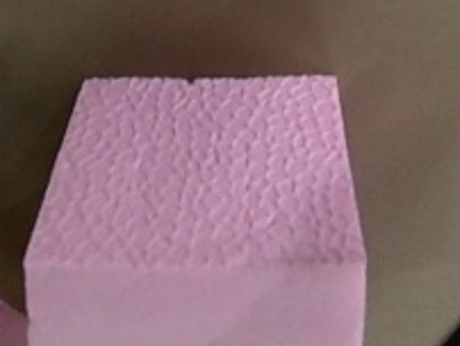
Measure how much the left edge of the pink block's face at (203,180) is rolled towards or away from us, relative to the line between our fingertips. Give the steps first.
Normal (right, down, forward): [-0.05, -0.79, -0.61]
Line between the fingertips: [1.00, -0.01, -0.03]
Result: 2° away.
